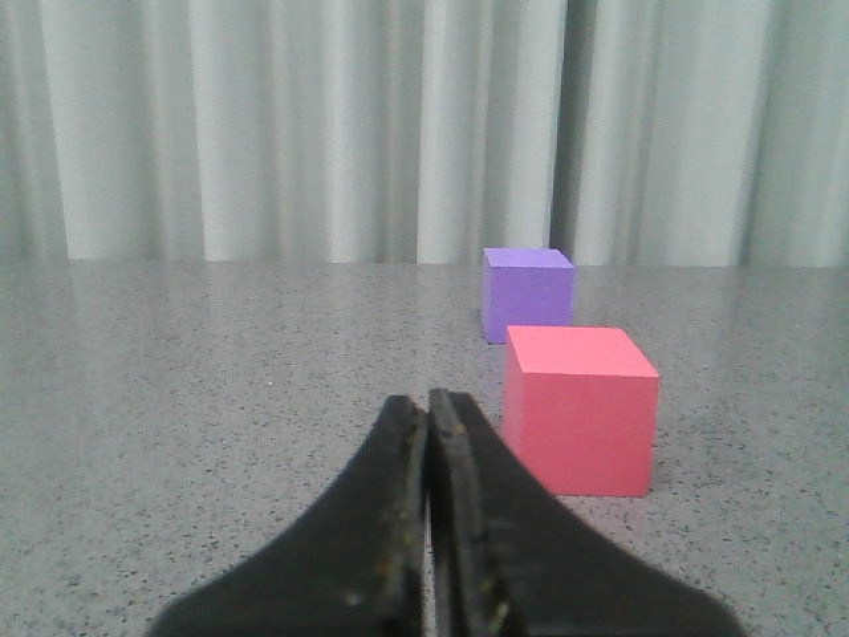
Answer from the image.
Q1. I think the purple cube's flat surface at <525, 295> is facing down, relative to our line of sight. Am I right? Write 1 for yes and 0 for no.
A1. 1

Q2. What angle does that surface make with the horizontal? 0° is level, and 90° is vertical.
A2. 88 degrees

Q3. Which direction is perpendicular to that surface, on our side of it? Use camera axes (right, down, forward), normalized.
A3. [0.03, 0.36, -0.93]

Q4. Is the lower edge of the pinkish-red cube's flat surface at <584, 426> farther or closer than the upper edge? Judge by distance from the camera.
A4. farther

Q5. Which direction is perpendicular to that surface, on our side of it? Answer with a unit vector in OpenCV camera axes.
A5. [-0.03, 0.35, -0.94]

